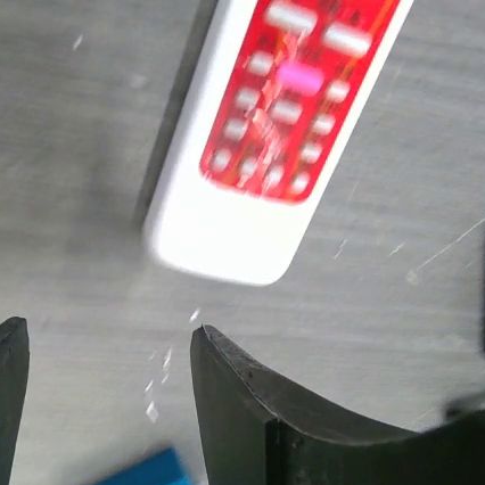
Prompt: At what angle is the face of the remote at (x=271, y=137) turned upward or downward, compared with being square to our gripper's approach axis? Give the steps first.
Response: Normal (right, down, forward): x=0.34, y=0.39, z=-0.85
Fingers: x=-0.16, y=-0.73, z=0.67
Result: 24° up

